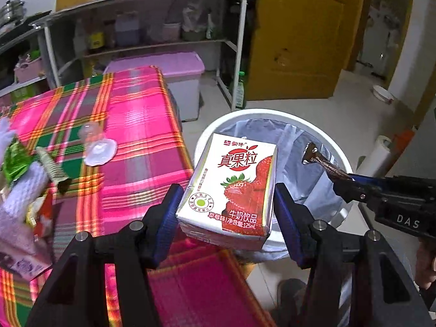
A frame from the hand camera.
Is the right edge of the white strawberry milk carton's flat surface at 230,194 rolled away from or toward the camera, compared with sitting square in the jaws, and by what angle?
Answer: 1° away
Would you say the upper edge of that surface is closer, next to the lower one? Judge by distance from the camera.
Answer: no
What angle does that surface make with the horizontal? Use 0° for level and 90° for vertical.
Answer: 5°
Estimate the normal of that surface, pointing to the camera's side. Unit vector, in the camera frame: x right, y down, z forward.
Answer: [-0.01, -0.63, -0.78]
